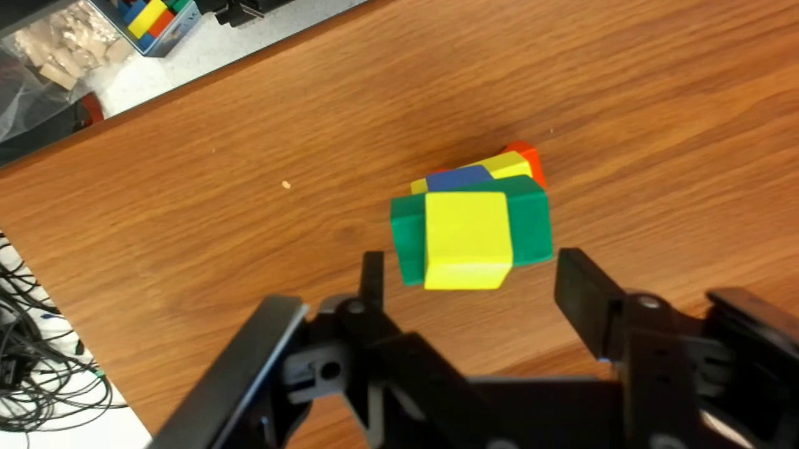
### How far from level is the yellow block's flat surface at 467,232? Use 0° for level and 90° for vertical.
47°

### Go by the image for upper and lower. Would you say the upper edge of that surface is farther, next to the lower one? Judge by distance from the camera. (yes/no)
yes

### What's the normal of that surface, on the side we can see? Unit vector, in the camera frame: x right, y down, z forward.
(-0.04, -0.47, -0.88)

